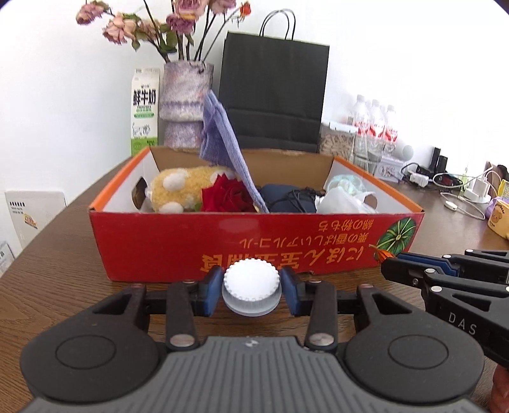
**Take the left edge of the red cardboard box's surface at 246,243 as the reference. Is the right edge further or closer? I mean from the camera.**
further

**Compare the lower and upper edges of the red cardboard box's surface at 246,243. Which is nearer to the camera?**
upper

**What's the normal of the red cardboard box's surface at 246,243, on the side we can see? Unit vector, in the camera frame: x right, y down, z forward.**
[0.19, 0.49, -0.85]

